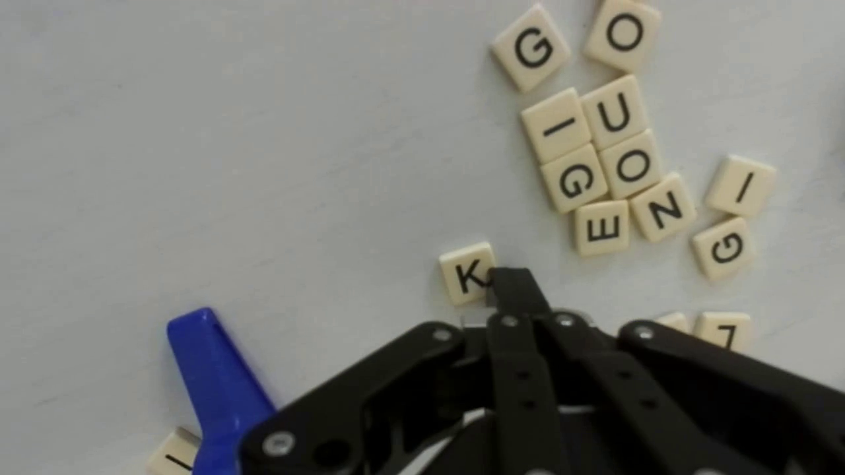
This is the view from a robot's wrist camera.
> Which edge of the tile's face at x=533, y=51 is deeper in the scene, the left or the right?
the right edge
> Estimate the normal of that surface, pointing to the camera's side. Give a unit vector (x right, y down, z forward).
x=0.08, y=0.28, z=-0.96
